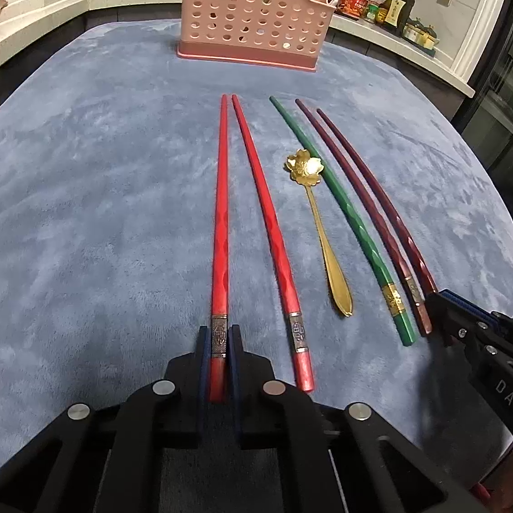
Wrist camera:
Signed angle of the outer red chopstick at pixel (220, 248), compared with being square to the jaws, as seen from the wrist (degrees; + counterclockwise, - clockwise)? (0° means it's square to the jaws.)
-2
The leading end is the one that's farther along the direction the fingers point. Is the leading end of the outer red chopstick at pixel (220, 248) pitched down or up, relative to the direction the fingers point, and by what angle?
up by 46 degrees
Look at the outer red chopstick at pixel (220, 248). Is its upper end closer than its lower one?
no
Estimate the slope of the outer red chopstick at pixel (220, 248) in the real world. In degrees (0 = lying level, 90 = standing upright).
0 degrees
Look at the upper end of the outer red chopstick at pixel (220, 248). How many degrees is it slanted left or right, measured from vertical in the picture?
right by 1 degree
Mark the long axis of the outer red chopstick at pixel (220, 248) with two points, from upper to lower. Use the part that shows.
(224, 95) and (216, 401)
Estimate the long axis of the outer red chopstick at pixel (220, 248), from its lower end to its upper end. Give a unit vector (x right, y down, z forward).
[-0.04, -0.87, 0.49]
